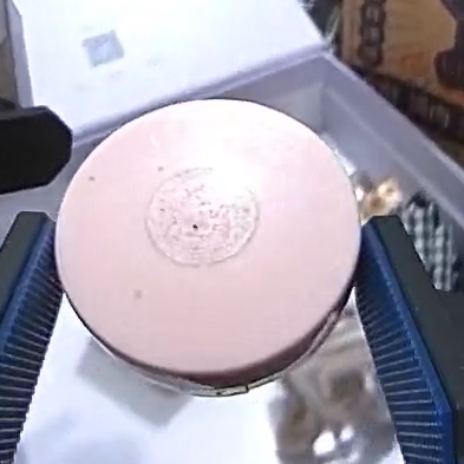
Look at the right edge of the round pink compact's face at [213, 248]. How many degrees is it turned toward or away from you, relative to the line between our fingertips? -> toward me by 5 degrees
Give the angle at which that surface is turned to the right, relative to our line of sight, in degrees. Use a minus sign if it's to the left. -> -5
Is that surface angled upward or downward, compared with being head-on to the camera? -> upward
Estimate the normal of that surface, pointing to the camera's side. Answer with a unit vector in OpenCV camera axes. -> [-0.06, -0.36, -0.93]
